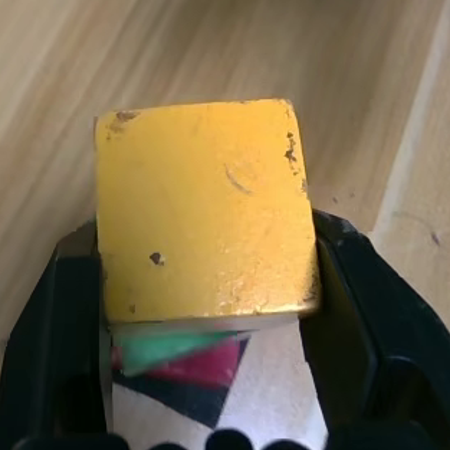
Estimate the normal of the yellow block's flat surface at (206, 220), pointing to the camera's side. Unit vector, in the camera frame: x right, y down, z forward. [0.11, -0.22, -0.97]
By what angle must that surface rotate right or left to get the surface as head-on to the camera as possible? turn it 5 degrees left
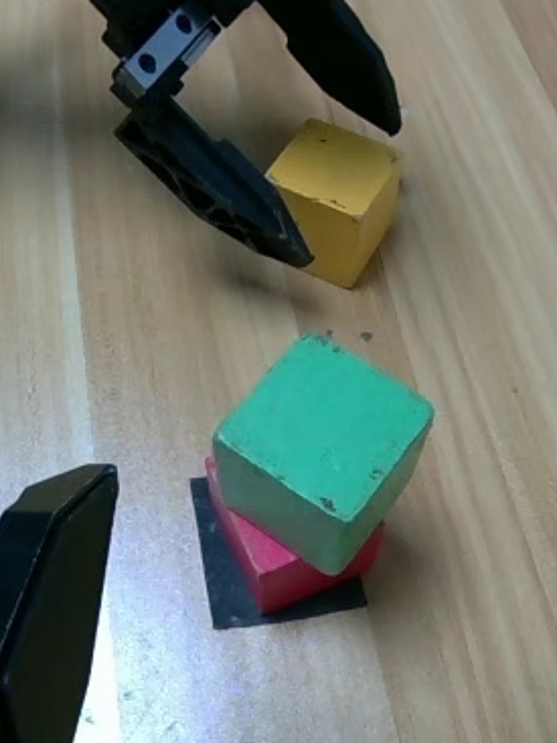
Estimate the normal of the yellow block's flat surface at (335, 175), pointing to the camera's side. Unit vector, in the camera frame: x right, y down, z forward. [0.00, -0.55, -0.83]
